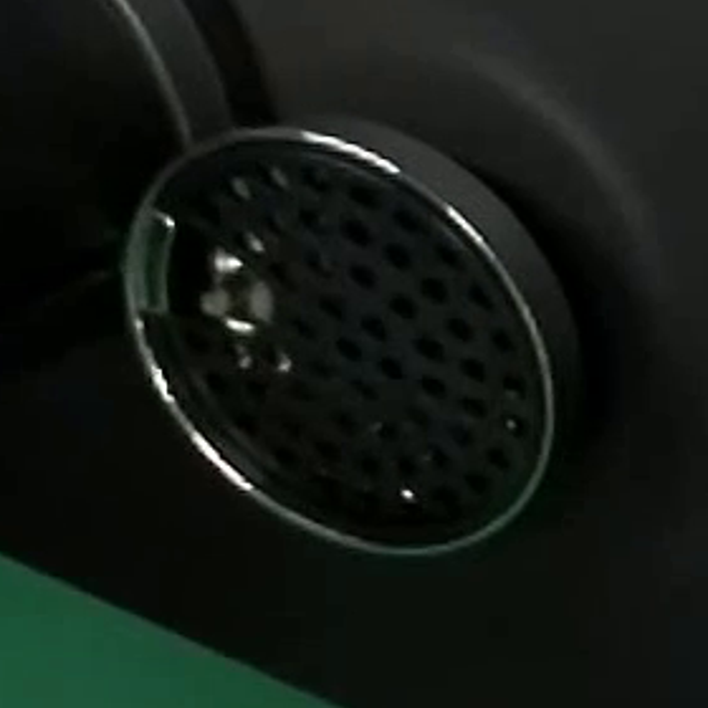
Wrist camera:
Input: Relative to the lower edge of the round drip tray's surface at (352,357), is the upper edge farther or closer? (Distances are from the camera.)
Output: Closer.
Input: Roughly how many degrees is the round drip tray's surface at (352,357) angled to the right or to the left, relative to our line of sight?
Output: 36 degrees to the left.
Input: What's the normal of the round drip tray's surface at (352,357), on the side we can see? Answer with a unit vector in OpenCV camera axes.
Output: x=-0.54, y=0.38, z=-0.75
